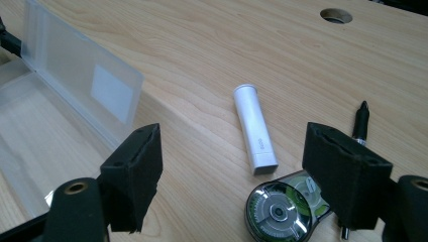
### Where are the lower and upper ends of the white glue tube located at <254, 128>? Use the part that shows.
<266, 173> and <242, 84>

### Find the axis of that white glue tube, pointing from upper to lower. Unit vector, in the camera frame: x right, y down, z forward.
x=0.12, y=0.82, z=-0.56

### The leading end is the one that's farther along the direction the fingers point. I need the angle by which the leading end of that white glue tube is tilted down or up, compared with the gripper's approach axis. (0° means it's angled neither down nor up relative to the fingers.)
Up by 37 degrees

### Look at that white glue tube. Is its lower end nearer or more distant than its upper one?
Nearer

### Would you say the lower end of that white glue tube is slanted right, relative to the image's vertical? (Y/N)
Y

